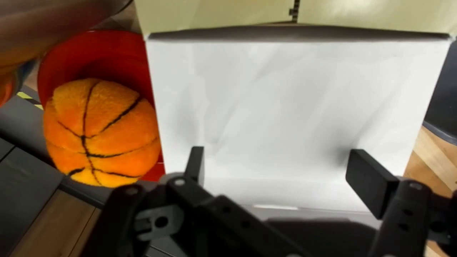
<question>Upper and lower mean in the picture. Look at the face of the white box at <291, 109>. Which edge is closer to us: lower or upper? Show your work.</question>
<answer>Normal (right, down, forward): (-0.08, 0.47, -0.88)
Result: Upper.</answer>
